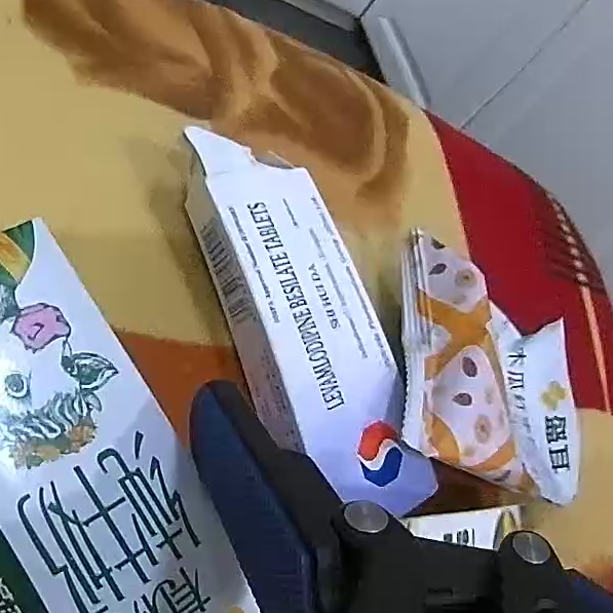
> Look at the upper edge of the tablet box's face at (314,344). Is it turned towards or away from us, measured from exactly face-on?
away
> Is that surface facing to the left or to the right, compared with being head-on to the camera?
right
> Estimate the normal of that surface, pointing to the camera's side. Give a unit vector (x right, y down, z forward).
x=0.62, y=-0.36, z=-0.70
